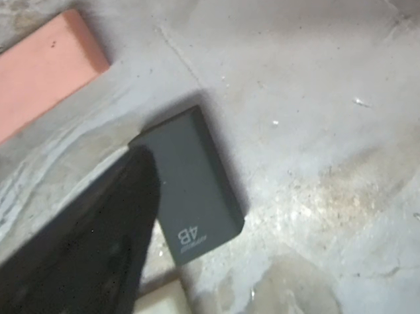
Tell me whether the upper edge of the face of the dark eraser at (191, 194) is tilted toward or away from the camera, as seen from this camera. toward the camera
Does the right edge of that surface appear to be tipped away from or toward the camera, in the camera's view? toward the camera
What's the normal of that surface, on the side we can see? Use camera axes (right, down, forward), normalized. [-0.26, 0.36, -0.90]
